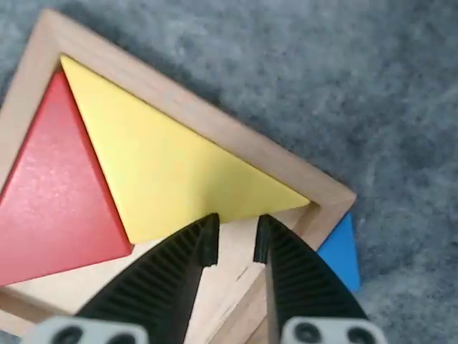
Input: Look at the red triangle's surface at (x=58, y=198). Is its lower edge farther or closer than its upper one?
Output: Farther.
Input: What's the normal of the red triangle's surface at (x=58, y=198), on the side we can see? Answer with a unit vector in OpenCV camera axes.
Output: x=0.00, y=0.35, z=-0.94
